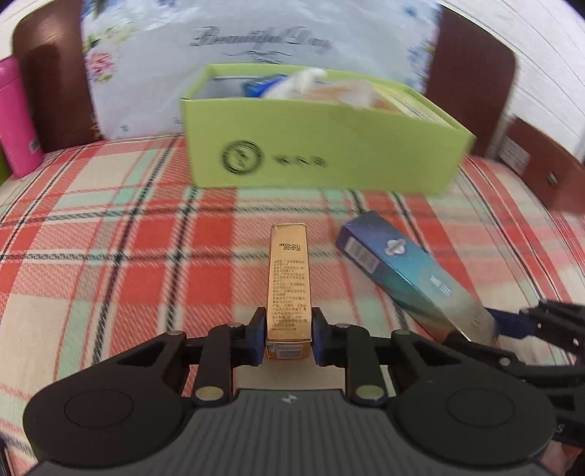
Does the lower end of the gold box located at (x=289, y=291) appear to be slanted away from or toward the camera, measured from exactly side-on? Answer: Toward.
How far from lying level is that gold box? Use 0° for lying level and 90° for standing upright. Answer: 2 degrees.
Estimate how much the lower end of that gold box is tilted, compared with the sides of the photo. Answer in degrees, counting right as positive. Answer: 0
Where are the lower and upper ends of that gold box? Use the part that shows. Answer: (x=289, y=359) and (x=288, y=223)
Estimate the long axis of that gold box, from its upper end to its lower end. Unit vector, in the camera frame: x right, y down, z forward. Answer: (0.01, 0.70, -0.71)
